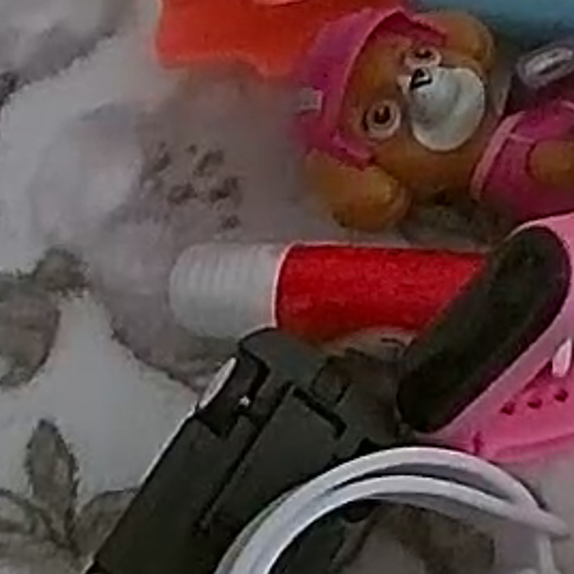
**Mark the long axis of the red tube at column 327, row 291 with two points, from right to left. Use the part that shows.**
column 485, row 287 and column 170, row 296

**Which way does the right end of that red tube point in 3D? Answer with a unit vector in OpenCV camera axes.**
[0.91, -0.03, -0.42]

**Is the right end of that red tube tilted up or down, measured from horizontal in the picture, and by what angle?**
up by 2°

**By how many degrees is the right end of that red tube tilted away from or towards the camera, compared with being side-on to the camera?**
towards the camera by 23°

